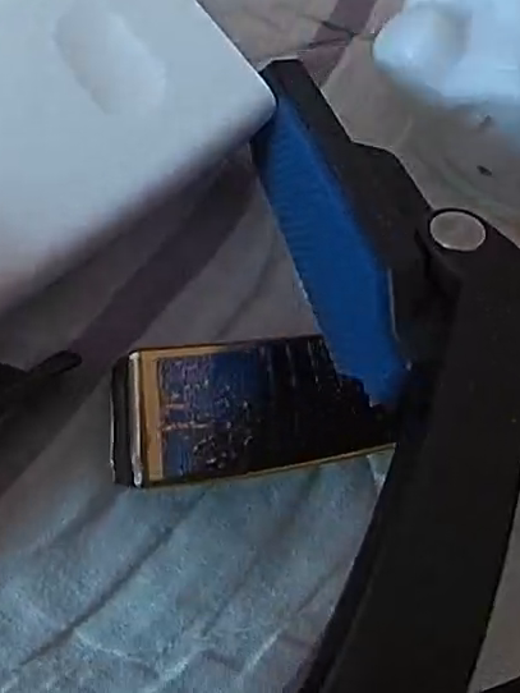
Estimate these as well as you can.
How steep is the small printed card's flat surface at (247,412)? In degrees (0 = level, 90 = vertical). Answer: 1°
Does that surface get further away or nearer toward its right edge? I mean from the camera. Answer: Further away
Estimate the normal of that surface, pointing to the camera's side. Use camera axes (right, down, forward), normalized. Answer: (0.32, -0.14, -0.94)
